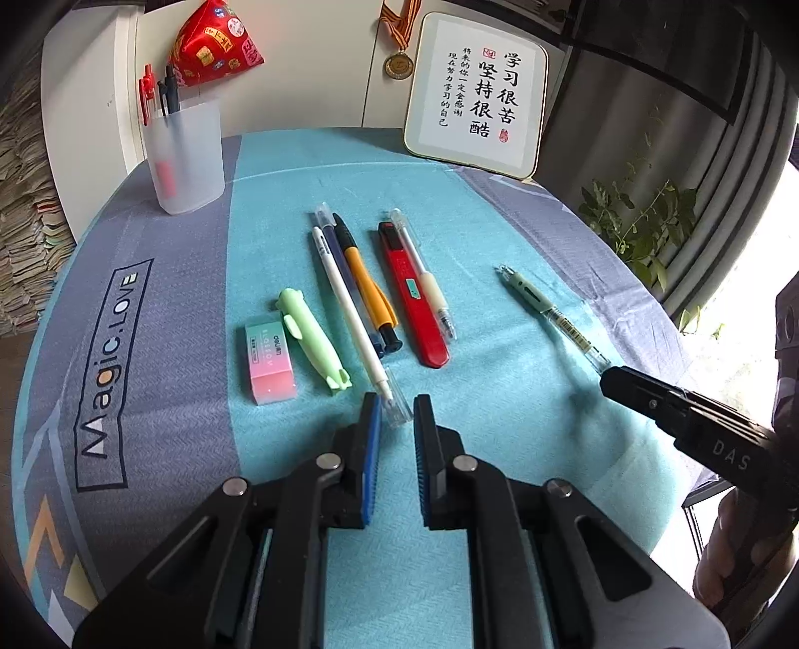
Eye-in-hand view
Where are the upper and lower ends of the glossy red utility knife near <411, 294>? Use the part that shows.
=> <383, 221> and <439, 368>
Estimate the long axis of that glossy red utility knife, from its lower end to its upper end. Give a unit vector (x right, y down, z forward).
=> x=-0.26, y=-0.79, z=0.55
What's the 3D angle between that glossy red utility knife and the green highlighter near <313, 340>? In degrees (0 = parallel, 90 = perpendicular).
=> 22°
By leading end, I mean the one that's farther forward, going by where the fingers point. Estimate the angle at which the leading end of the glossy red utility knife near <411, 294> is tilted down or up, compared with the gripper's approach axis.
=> 40° up
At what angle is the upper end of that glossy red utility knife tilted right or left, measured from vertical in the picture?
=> 21° left
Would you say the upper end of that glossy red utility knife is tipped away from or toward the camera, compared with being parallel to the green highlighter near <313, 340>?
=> away from the camera
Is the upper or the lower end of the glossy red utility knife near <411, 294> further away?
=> the upper end
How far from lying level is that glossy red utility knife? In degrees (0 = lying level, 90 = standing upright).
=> 2°
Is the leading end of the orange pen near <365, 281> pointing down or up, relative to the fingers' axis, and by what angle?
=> 39° up
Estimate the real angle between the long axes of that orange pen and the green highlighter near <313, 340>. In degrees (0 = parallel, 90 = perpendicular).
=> 15°
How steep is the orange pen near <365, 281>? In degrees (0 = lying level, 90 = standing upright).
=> 0°
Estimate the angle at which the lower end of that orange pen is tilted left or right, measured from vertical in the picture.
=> 26° right
